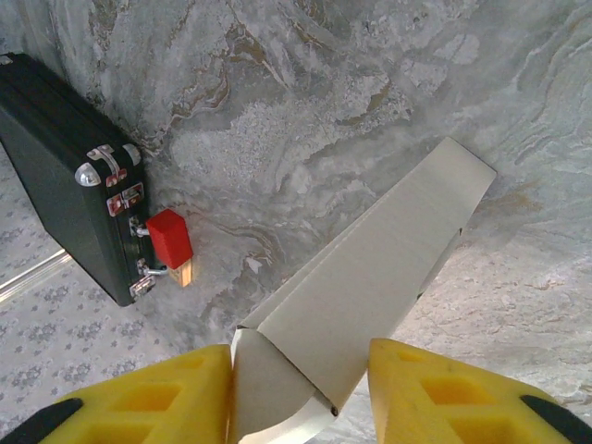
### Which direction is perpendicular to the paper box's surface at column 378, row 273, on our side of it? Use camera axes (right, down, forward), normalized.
(0.30, -0.50, -0.81)

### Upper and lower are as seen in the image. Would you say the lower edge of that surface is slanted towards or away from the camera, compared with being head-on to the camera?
Towards the camera

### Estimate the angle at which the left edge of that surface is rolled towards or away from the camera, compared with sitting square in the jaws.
Towards the camera by 19°

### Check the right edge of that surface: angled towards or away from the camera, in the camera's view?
Away from the camera

